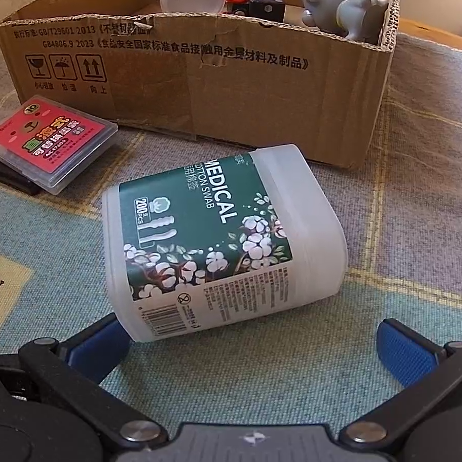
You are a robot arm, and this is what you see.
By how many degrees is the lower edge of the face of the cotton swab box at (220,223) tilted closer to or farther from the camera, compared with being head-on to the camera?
closer by 38°

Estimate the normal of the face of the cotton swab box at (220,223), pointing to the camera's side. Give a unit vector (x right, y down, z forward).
(-0.06, -0.60, -0.80)

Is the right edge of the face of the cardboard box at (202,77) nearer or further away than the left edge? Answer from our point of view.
nearer

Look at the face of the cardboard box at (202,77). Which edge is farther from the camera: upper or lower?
lower

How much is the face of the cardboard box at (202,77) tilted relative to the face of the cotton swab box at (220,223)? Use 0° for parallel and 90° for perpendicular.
88°

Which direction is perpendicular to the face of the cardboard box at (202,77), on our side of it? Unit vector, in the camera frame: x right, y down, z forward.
(-0.34, 0.75, -0.57)

